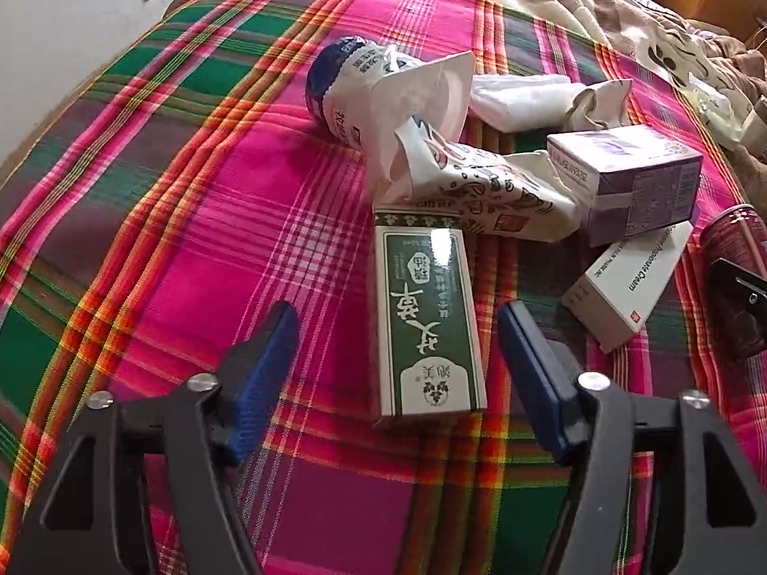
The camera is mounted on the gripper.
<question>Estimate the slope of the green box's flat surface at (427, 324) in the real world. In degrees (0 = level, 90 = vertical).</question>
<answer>5 degrees</answer>
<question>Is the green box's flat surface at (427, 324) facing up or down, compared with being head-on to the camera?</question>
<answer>up</answer>
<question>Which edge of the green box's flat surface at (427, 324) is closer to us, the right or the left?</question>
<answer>left</answer>
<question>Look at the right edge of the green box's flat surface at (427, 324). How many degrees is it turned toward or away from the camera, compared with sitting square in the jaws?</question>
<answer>away by 6 degrees</answer>
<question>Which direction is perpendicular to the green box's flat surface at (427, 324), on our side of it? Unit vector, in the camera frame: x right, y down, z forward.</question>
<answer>x=0.08, y=-0.38, z=-0.92</answer>
